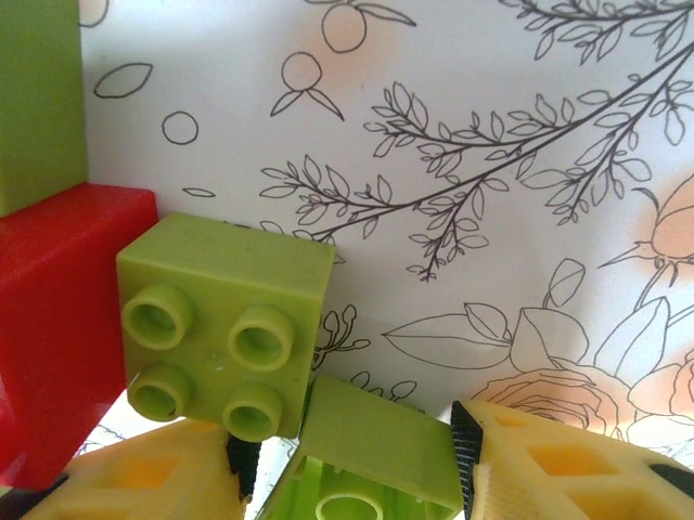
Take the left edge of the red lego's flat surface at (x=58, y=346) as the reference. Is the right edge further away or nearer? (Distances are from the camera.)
further away

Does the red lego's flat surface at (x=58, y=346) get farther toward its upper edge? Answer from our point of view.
no

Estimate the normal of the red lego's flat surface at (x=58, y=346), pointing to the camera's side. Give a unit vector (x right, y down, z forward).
[0.98, 0.17, -0.08]

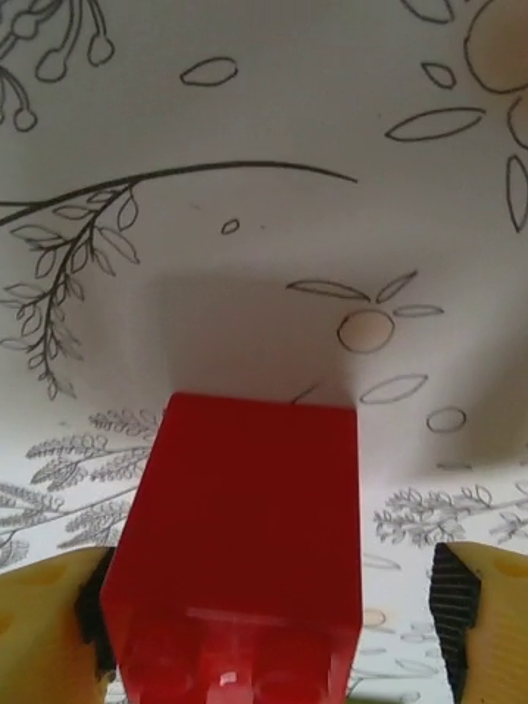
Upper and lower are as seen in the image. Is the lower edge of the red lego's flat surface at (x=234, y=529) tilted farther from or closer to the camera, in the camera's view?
closer to the camera

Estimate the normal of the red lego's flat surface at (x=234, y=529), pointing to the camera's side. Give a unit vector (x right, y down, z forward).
[0.03, -0.78, -0.63]

